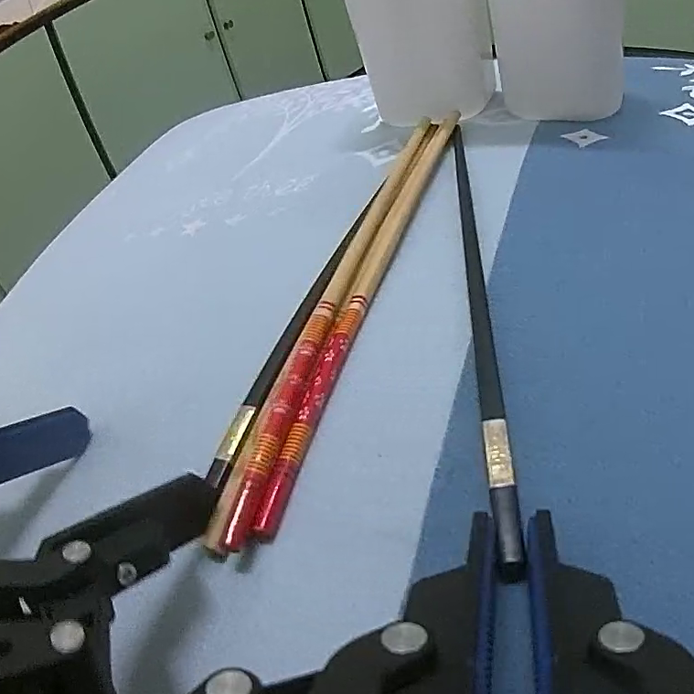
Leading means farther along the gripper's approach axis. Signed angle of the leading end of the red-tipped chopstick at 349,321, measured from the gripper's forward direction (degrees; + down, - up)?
-38
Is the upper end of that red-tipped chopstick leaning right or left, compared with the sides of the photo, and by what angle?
25 deg right
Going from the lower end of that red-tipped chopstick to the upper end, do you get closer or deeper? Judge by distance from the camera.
Deeper
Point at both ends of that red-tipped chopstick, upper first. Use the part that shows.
456,113 and 261,538
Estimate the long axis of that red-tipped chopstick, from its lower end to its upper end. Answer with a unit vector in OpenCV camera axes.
[0.32, -0.74, 0.59]
